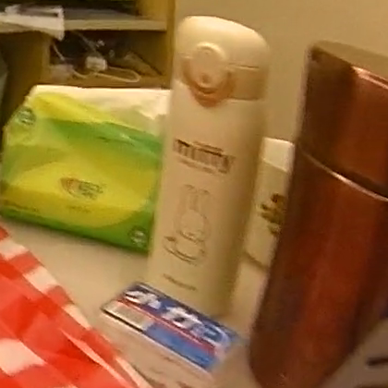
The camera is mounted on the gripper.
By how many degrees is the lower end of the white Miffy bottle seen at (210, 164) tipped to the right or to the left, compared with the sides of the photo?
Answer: 7° left.
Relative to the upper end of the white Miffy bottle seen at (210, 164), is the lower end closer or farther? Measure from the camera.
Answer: Farther.
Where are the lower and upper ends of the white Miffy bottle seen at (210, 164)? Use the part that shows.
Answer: (184, 307) and (221, 18)
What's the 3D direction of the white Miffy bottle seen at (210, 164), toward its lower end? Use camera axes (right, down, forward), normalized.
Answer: (-0.18, 0.92, 0.36)
